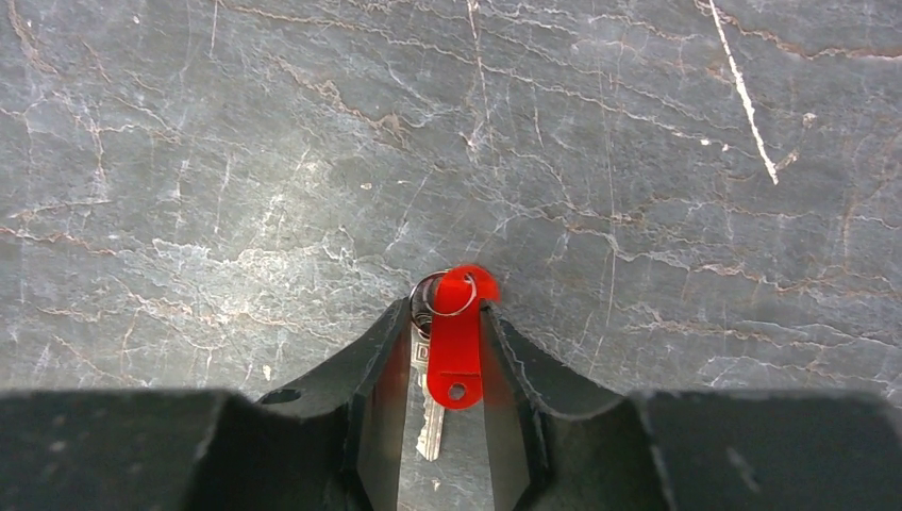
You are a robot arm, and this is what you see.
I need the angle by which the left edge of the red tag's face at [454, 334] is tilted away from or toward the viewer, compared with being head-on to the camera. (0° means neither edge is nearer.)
0°

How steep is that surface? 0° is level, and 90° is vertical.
5°

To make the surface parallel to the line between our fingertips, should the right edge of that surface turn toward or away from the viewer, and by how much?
Turn it 1° away from the viewer

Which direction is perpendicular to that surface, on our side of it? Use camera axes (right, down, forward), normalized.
(-0.01, 0.01, -1.00)

